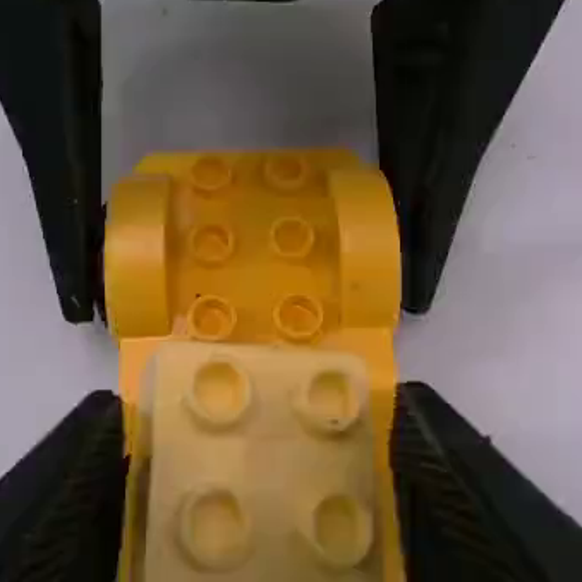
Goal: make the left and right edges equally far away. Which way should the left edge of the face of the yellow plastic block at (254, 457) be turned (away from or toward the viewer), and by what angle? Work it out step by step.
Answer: Normal (right, down, forward): (0.09, -0.31, -0.95)
Result: turn it away from the viewer by 2 deg
